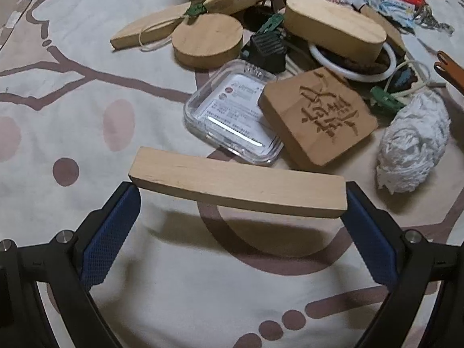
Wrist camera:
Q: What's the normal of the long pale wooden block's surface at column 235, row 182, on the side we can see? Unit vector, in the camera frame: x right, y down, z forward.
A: [-0.01, -0.46, -0.89]
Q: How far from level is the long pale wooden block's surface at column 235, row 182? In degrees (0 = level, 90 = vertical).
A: 4°
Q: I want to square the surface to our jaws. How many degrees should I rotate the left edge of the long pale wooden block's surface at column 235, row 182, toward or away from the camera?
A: turn it toward the camera by 1°
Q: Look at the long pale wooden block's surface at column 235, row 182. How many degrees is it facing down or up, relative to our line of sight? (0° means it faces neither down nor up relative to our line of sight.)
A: up by 25°
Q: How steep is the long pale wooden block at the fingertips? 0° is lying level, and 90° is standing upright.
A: 2°
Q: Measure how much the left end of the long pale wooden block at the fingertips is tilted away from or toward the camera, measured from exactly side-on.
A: away by 5°
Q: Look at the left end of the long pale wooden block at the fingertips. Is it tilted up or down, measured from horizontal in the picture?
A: up
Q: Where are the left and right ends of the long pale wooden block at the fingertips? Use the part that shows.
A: column 130, row 162 and column 347, row 201
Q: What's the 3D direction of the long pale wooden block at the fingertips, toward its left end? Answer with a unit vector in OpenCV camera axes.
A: [-0.98, -0.18, 0.10]
